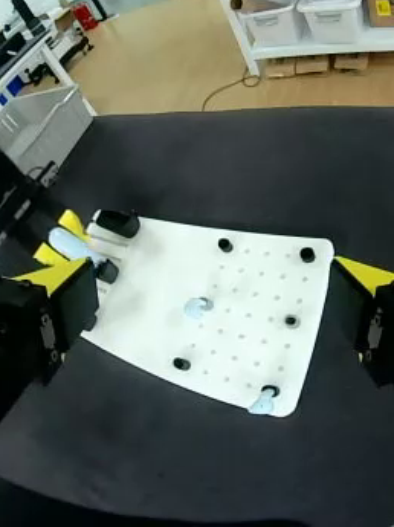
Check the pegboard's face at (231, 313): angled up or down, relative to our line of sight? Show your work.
Normal (right, down, forward): [-0.42, -0.38, -0.82]
Result: up
